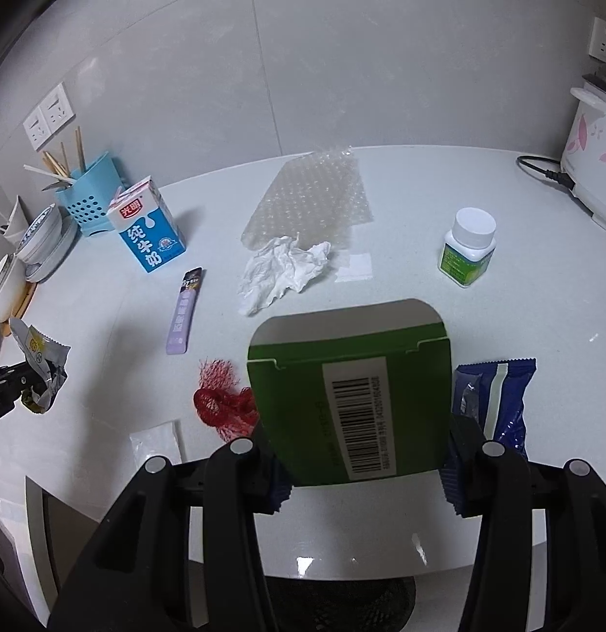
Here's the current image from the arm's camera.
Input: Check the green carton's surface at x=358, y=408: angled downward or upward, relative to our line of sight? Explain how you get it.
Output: Normal (right, down, forward): [-0.12, 0.36, -0.93]
Result: Down.
